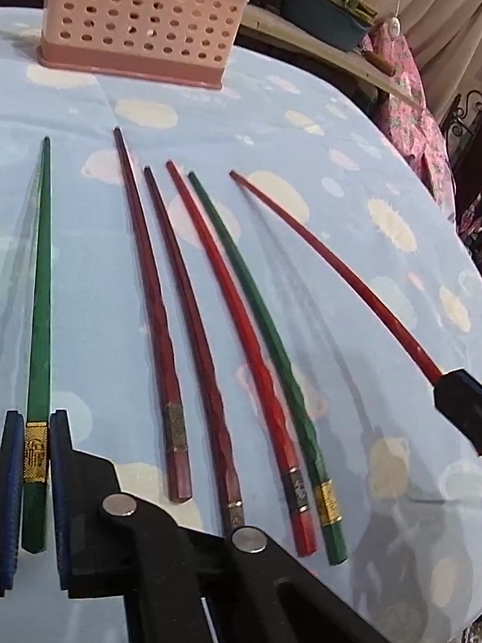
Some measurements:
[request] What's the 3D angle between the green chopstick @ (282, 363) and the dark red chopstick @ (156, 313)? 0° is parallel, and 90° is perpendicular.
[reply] 8 degrees.
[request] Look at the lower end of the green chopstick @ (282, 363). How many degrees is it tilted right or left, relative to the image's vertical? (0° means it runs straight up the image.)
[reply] Right by 21 degrees.
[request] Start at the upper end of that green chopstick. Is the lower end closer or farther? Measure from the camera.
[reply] Closer.
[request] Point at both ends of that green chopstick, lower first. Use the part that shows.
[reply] (339, 564) and (190, 173)
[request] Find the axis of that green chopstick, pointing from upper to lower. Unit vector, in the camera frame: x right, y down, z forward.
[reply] x=0.36, y=0.84, z=-0.40
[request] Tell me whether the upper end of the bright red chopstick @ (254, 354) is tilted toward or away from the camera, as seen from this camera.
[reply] Away.
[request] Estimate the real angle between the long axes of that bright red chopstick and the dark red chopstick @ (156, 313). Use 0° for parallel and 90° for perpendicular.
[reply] 6 degrees.
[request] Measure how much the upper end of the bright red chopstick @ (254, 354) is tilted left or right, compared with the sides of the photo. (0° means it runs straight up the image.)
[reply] Left by 19 degrees.
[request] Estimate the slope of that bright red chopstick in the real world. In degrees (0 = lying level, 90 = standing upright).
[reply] 0 degrees.
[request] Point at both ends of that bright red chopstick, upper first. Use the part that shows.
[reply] (169, 162) and (308, 555)
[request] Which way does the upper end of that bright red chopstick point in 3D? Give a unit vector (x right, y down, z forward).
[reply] x=-0.34, y=-0.84, z=0.42
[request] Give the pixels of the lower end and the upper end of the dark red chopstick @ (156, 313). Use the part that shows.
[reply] (181, 501) and (115, 128)
